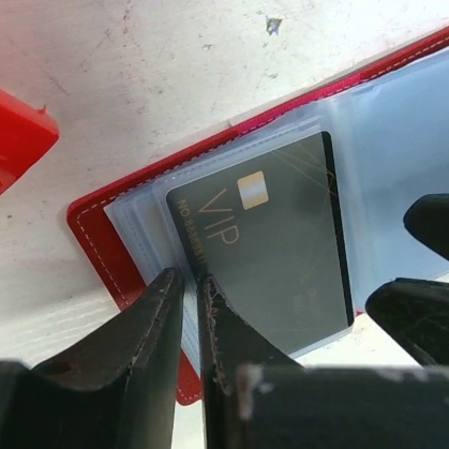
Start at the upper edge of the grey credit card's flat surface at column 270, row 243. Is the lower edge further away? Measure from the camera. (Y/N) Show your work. Normal (right, down, forward): [0.30, 0.41, -0.86]
Result: Y
